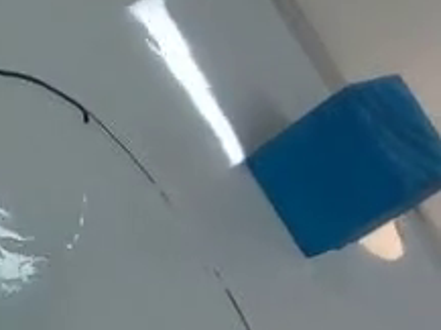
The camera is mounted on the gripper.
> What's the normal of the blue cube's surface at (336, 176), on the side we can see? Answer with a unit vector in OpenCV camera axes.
x=-0.45, y=0.14, z=-0.88
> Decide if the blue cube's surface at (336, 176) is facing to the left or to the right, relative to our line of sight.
to the left
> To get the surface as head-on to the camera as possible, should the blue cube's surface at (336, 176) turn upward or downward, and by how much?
turn it upward by 9 degrees
